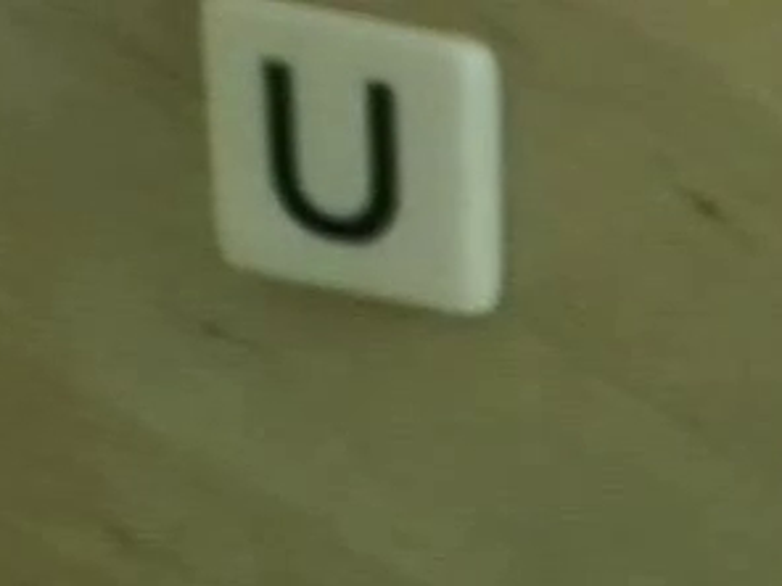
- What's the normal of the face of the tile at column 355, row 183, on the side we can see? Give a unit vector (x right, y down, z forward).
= x=-0.42, y=0.13, z=-0.90
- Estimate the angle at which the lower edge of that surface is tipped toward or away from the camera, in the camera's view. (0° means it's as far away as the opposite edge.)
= 6 deg away
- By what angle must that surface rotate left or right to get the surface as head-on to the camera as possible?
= turn it 25 deg right
